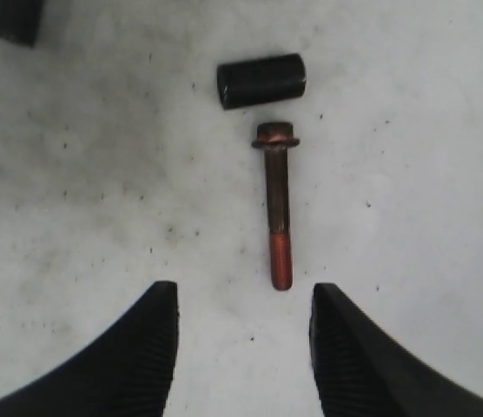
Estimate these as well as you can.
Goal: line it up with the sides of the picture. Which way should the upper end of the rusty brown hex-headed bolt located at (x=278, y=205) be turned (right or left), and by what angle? Turn it right by 3°
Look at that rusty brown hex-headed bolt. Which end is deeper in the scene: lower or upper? The lower end
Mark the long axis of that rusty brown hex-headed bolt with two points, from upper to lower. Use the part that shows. (x=274, y=122) and (x=283, y=290)
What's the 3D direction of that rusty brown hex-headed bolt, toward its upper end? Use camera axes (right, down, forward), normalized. (-0.08, -0.94, -0.33)
